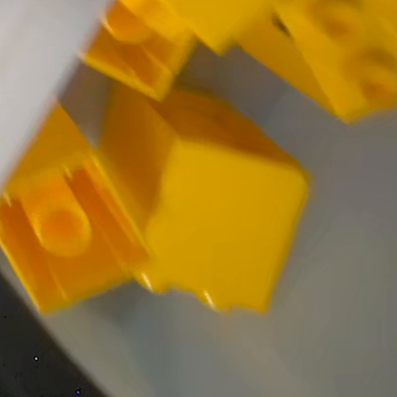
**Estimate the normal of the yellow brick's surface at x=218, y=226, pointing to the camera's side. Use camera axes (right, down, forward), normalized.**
(0.43, 0.54, -0.72)

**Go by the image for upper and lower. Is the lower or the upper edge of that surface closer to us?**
Upper

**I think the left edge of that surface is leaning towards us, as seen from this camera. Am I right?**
Yes

